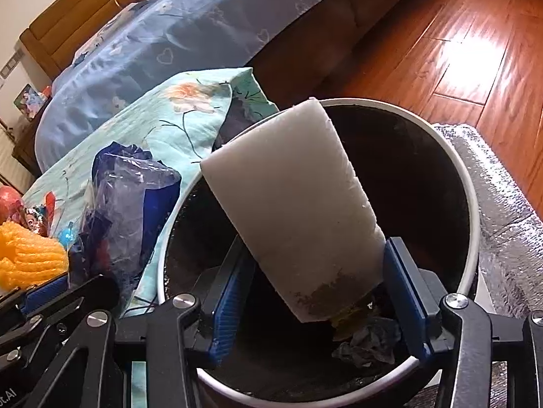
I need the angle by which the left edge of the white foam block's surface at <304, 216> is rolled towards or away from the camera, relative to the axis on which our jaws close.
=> towards the camera by 17 deg
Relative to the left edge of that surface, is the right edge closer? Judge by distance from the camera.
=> no
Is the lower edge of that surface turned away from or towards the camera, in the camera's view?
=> away from the camera
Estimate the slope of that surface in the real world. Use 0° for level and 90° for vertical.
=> 58 deg
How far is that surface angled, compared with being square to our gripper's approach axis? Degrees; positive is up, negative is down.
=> 11
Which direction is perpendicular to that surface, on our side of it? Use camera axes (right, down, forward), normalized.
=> [0.15, 0.20, -0.97]
